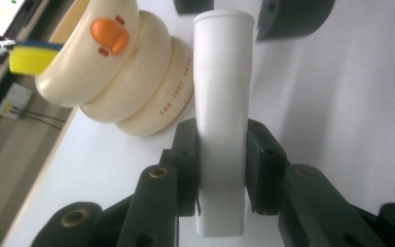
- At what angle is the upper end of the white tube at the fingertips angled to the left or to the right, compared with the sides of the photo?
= 0°
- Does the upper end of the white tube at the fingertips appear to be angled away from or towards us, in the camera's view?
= towards
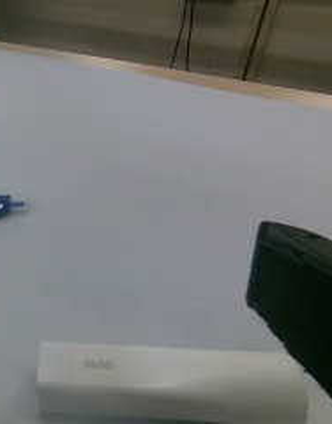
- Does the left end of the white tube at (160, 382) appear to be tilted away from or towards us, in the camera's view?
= towards
